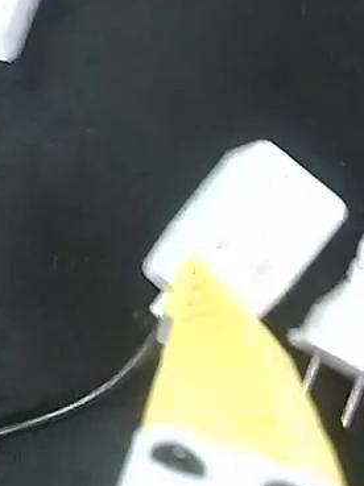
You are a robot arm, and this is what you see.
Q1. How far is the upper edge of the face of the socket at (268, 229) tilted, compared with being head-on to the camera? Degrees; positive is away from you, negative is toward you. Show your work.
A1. Normal (right, down, forward): (0.35, -0.07, -0.93)
Result: 6

